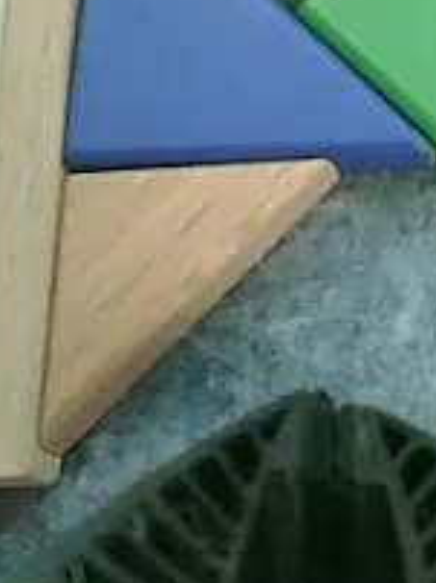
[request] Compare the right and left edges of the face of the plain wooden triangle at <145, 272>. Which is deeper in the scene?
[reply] the left edge
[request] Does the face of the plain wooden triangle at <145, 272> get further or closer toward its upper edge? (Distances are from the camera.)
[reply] further
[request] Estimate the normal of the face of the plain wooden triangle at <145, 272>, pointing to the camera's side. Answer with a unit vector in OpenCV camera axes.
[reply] x=-0.28, y=-0.24, z=-0.93
